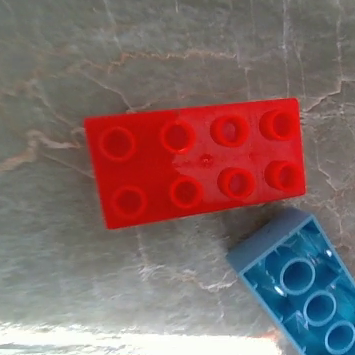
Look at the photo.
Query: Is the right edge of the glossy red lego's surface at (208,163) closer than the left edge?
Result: No.
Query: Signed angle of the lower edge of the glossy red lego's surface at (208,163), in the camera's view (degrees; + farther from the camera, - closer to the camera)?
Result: 5
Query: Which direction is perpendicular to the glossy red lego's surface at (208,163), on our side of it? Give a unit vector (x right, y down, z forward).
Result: [0.14, 0.11, -0.98]
